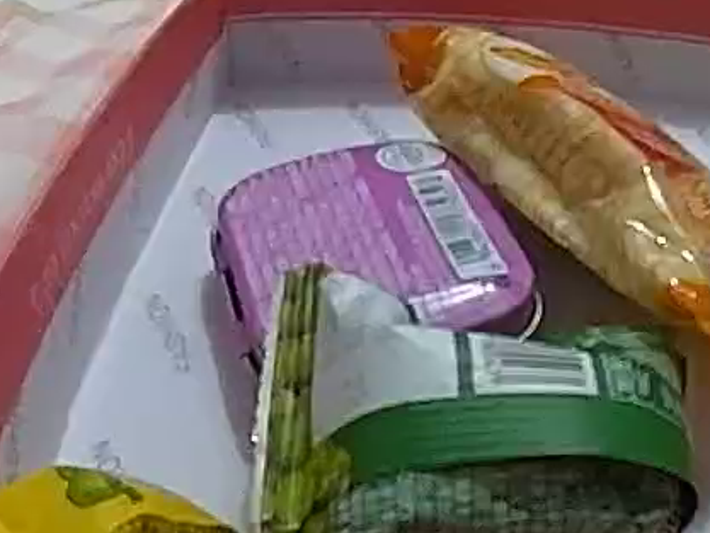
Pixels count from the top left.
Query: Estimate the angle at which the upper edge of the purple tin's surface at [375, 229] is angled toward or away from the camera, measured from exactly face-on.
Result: 53 degrees away
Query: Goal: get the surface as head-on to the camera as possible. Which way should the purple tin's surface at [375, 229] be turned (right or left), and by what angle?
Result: Turn it 5 degrees right
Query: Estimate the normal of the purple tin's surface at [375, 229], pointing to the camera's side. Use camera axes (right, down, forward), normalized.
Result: x=-0.07, y=-0.78, z=-0.62
